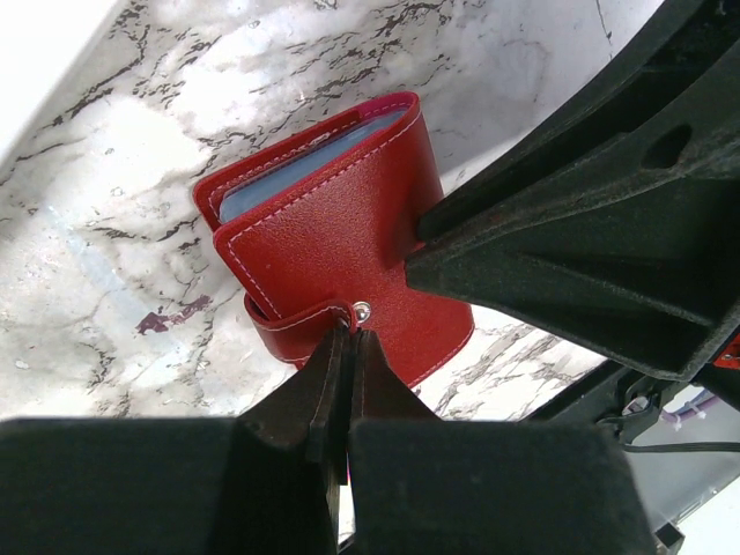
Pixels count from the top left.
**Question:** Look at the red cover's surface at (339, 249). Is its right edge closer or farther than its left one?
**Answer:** Farther.

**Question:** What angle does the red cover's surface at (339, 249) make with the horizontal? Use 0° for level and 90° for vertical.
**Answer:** 3°.

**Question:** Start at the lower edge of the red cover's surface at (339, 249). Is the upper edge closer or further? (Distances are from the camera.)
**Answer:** Closer.

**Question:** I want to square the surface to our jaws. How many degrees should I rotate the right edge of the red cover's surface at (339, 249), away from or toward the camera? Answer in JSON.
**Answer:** {"turn": "toward", "degrees": 29}

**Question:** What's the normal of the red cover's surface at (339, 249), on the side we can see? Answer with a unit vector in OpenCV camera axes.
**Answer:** (0.47, 0.45, -0.76)

